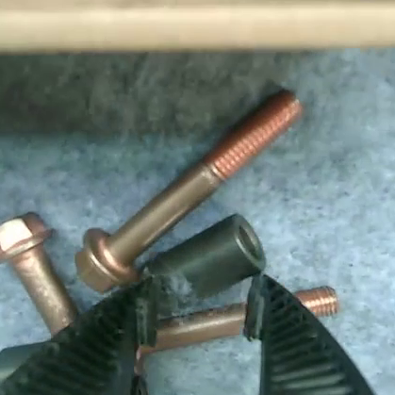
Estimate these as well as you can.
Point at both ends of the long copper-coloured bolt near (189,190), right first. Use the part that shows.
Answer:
(296,98) and (83,281)
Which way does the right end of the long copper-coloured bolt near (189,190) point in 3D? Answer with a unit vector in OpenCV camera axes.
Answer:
[0.75, -0.64, -0.18]
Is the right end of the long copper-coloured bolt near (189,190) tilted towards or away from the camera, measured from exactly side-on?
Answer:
Towards the camera
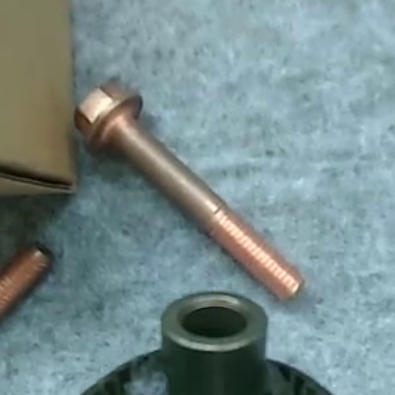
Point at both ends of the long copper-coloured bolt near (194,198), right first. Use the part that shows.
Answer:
(296,293) and (86,97)
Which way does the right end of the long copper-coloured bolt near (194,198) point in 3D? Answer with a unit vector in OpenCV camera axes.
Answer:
[0.72, 0.67, -0.16]
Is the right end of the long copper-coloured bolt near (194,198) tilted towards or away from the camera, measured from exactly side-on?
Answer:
Towards the camera
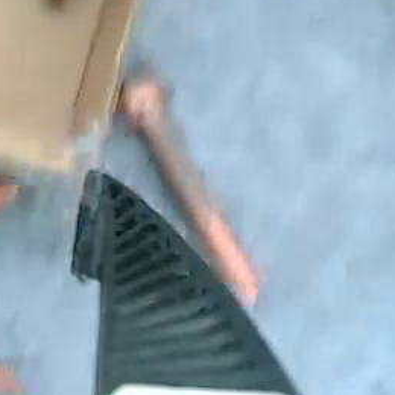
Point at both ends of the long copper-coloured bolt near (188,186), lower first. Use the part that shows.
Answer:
(255,302) and (128,81)
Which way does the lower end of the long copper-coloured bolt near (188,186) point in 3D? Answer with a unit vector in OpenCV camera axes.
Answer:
[0.43, 0.80, 0.41]
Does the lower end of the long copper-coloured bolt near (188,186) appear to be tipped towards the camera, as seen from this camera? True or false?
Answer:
False
